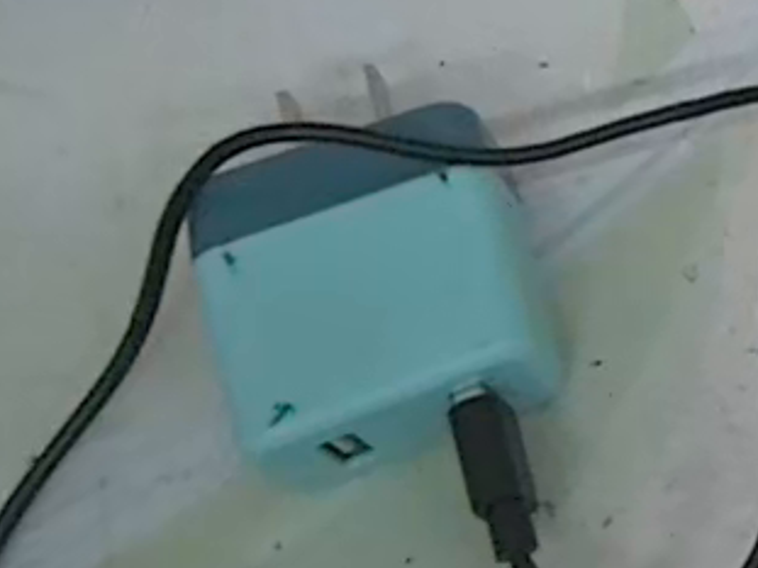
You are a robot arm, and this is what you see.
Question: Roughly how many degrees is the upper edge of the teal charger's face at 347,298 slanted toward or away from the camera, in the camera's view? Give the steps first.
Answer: Normal (right, down, forward): x=-0.31, y=-0.30, z=-0.90
Result: Away by 18 degrees

